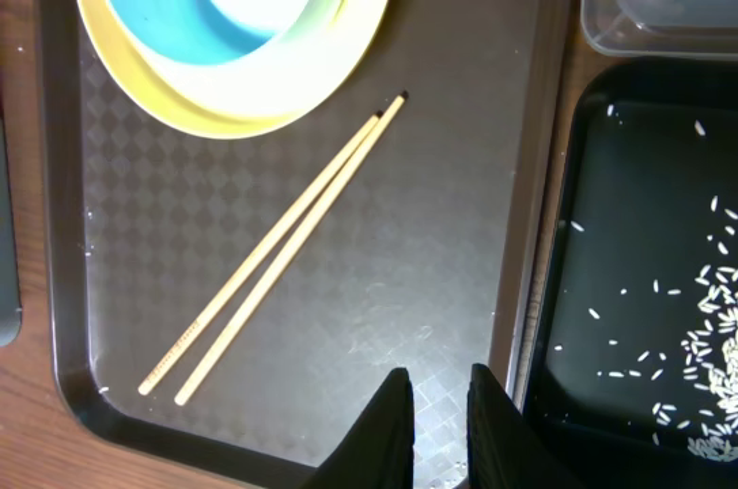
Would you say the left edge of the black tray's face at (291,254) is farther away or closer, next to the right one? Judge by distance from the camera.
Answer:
farther away
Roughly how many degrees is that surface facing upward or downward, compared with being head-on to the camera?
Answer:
11° down
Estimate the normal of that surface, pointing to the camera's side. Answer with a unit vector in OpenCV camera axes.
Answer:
x=-0.36, y=0.15, z=-0.92
